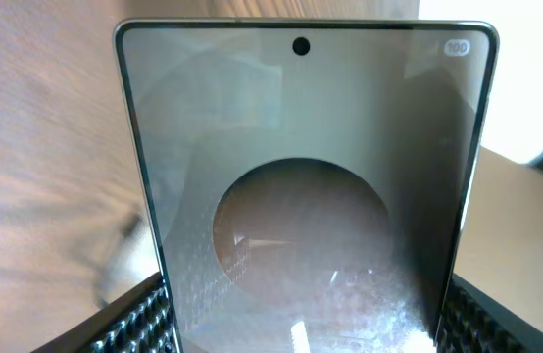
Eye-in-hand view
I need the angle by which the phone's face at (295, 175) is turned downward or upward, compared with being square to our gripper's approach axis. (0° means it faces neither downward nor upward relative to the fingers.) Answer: 6° up
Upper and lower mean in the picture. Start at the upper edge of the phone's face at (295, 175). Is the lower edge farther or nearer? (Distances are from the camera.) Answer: Farther
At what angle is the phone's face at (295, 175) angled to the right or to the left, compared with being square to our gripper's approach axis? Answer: 1° left
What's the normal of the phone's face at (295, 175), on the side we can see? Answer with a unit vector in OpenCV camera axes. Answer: x=-0.14, y=0.34, z=-0.93
